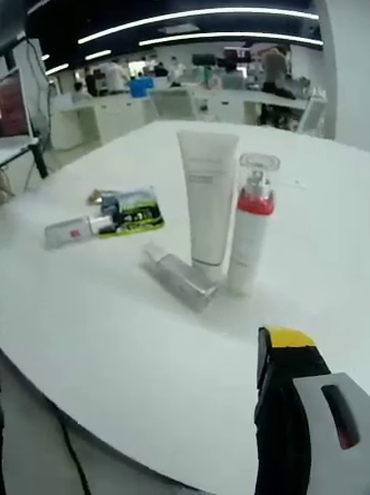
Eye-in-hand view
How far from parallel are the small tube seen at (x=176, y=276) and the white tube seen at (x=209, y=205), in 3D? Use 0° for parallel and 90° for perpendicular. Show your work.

Ends: left (x=142, y=250); right (x=210, y=302)
Axis, right to left (right, down, forward): x=-0.70, y=-0.44, z=0.56
Other ends: upper (x=208, y=131); lower (x=204, y=280)
Other axis, lower to upper: x=-0.01, y=-0.79, z=-0.61
Result: 89 deg

